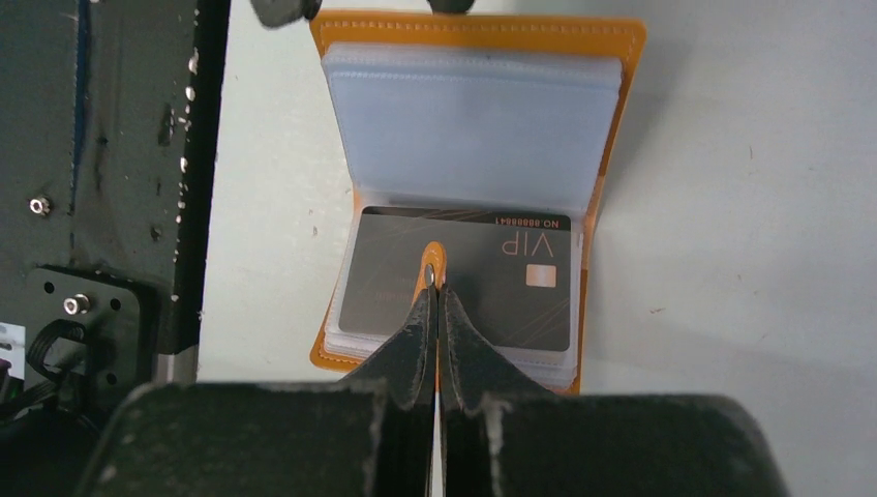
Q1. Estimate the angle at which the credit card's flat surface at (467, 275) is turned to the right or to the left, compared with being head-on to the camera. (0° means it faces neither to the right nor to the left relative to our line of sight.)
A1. 4 degrees left

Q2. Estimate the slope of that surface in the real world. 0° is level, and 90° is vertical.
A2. 31 degrees

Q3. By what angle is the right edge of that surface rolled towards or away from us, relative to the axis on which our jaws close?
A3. 8 degrees towards

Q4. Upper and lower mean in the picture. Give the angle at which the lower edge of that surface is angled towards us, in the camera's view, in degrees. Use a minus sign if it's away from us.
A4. 20

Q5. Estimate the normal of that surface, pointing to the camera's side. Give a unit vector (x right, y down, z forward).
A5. (-0.13, -0.39, -0.91)

